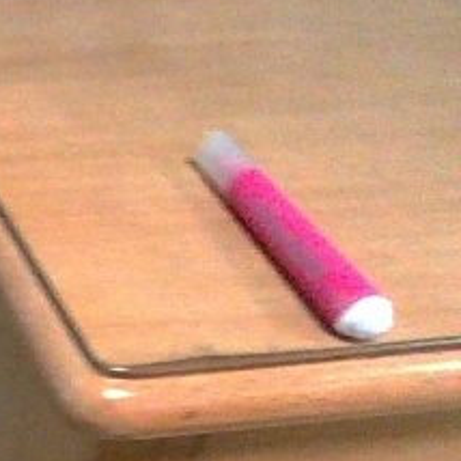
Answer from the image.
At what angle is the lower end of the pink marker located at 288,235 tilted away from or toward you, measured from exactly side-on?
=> Toward me by 52°
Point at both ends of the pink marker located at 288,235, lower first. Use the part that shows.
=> 379,336 and 201,139
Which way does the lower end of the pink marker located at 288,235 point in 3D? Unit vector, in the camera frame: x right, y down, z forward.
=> x=0.36, y=0.48, z=-0.80
